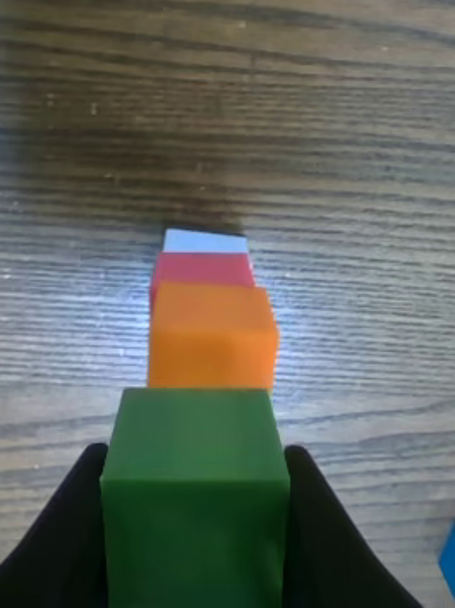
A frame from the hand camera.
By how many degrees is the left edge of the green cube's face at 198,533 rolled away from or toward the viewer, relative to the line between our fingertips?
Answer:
toward the viewer by 1°
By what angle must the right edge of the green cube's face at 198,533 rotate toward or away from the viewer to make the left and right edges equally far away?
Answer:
0°
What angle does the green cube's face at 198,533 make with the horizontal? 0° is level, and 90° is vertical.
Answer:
9°
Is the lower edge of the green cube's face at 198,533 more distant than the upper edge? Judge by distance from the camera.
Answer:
yes
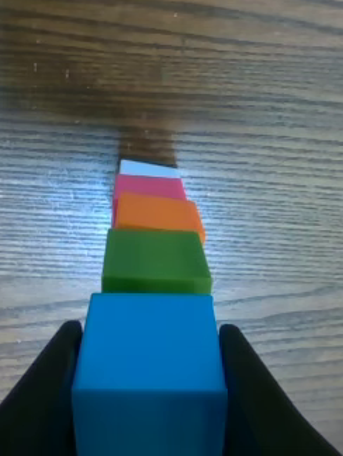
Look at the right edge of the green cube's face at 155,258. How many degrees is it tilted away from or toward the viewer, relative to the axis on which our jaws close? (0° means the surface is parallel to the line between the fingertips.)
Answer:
0°
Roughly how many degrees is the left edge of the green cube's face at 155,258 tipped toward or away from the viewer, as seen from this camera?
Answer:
toward the viewer by 3°
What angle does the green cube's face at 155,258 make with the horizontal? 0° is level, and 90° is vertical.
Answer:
87°
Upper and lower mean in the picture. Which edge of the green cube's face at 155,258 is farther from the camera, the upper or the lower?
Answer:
the upper edge
